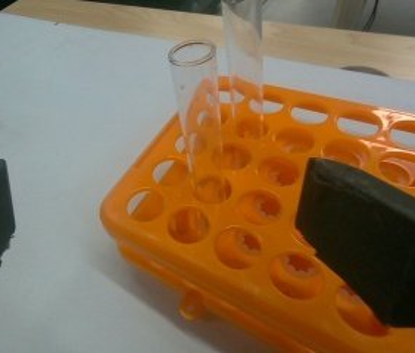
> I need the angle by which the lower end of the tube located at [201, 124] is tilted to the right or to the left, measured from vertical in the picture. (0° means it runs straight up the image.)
Right by 8 deg.
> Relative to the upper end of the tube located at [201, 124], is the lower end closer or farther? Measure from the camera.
Farther.
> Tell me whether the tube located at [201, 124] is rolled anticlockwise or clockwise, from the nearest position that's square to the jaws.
Anticlockwise.
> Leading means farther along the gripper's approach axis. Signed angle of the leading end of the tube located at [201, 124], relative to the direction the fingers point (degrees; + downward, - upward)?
60
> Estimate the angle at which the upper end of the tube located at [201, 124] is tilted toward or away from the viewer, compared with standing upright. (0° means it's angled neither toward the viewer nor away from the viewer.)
Away by 1 deg.
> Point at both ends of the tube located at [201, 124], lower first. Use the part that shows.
[211, 204] and [190, 40]
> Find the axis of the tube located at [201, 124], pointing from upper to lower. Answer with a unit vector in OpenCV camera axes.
(0.08, 0.64, 0.76)
